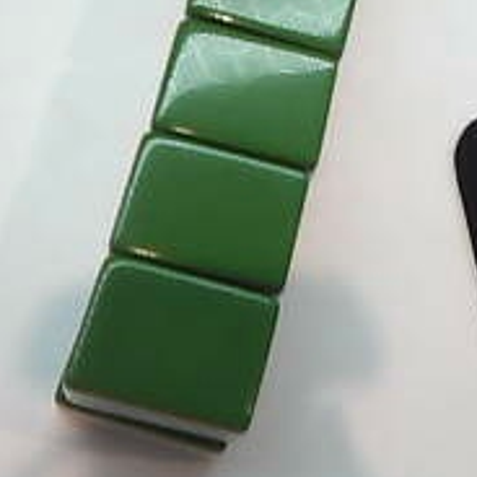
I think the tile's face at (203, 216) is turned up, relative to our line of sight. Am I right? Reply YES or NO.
YES
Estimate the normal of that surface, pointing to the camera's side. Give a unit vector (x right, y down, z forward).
(0.11, -0.30, -0.95)
